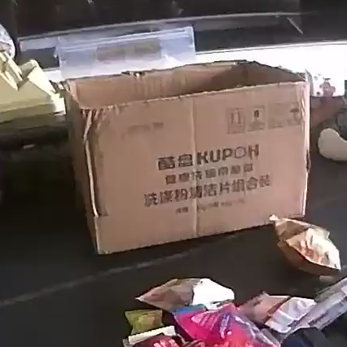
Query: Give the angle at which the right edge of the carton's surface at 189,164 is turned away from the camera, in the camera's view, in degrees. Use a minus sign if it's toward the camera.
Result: 20
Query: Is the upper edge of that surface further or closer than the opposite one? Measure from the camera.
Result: closer
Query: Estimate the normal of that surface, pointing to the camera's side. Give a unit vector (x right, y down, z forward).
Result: [0.28, 0.38, -0.88]
